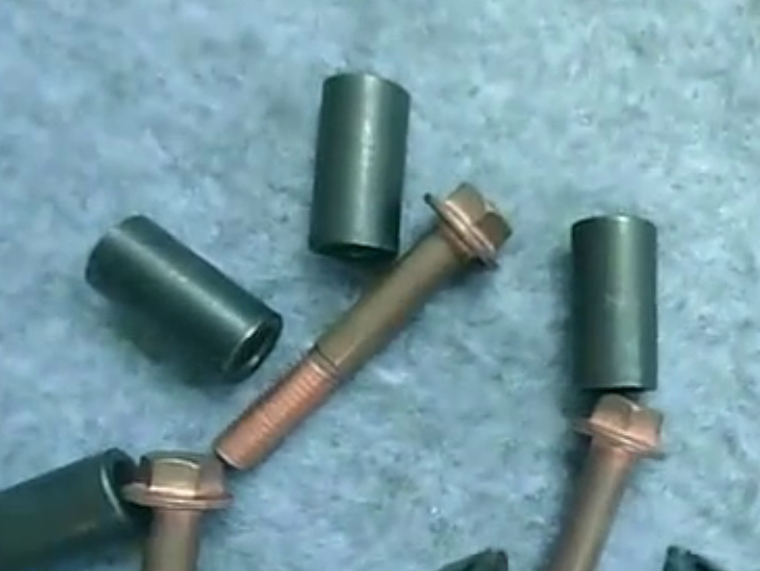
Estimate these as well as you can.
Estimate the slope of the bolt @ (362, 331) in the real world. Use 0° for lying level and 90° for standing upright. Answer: 6 degrees
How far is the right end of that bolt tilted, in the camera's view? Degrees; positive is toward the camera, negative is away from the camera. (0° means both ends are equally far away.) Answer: 8
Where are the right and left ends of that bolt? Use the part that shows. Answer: (493, 205) and (225, 462)
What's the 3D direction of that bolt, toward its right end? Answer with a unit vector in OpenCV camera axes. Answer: x=0.71, y=-0.70, z=-0.09
